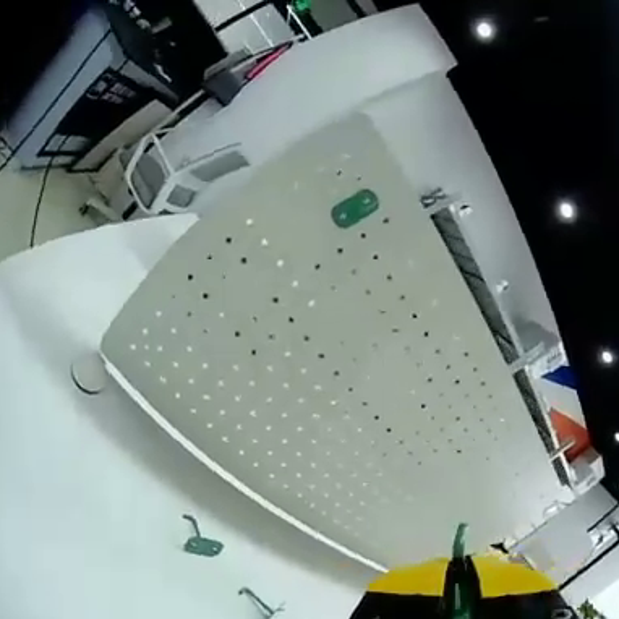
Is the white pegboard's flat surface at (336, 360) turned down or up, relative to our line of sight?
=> down
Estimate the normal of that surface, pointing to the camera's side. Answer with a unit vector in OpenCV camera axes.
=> (0.01, 0.27, -0.96)
